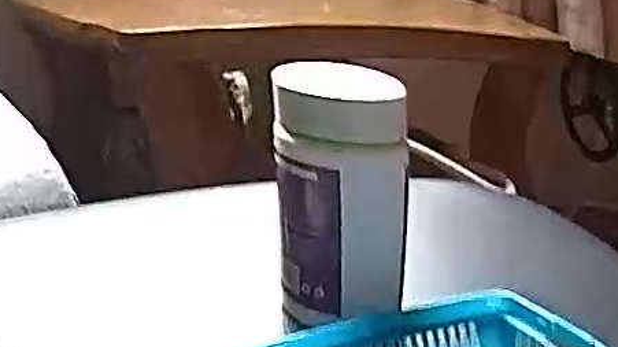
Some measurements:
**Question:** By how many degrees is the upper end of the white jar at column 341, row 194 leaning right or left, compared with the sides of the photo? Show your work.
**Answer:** Ends: upper column 333, row 61; lower column 340, row 329
Result: Left by 1°.

